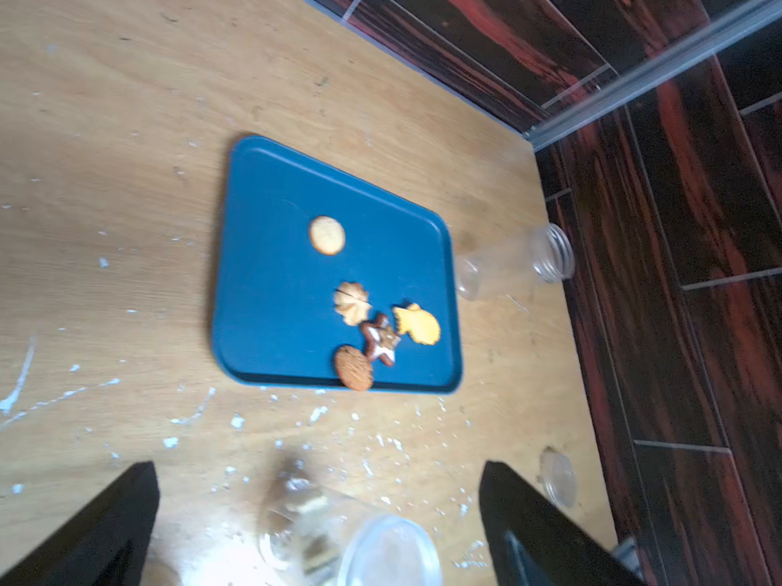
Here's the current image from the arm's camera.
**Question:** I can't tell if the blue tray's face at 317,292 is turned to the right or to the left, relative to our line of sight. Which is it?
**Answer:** To the right.

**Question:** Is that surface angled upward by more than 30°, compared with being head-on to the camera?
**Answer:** No.

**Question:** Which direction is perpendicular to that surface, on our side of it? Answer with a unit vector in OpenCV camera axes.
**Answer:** (0.71, -0.23, -0.67)

